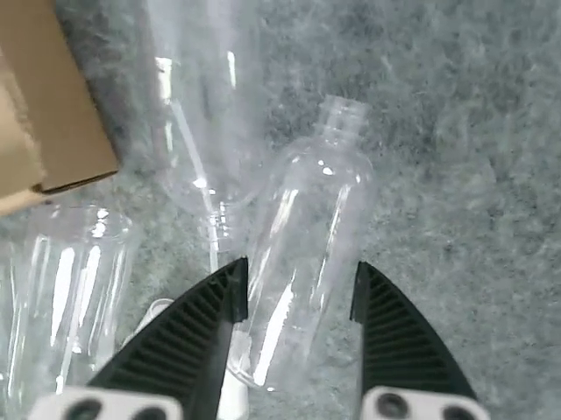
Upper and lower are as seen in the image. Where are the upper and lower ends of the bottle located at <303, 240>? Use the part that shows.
<346, 99> and <258, 388>
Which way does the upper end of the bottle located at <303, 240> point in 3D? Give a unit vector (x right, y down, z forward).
(0.27, -0.93, -0.24)
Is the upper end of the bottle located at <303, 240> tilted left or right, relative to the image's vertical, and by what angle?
Right by 17°.
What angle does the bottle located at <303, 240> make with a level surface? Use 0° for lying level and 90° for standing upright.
1°.
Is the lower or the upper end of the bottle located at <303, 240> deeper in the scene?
The lower end.
